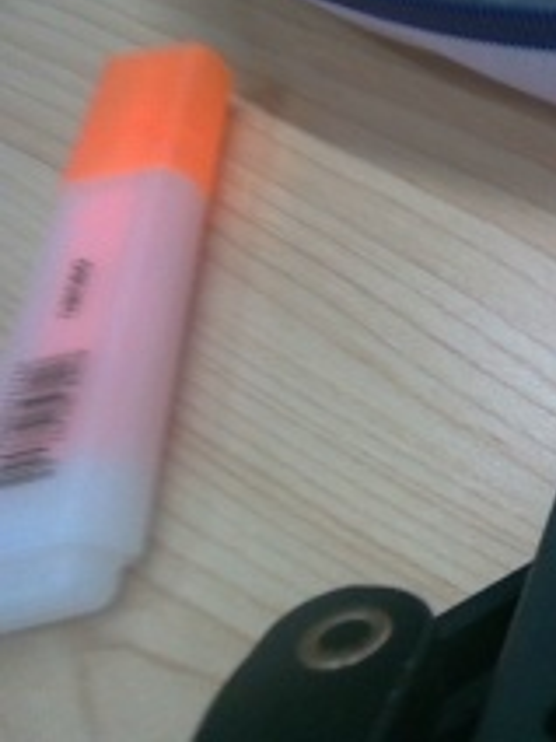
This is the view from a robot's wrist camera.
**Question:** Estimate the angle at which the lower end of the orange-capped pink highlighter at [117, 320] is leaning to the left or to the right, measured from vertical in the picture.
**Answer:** To the left by 12°.

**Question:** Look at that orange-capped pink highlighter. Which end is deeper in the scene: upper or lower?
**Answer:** The upper end.

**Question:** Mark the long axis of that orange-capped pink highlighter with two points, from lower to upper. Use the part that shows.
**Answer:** [50, 627] and [177, 38]

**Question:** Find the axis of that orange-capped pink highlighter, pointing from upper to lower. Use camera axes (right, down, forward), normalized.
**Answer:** (-0.04, 0.84, -0.54)

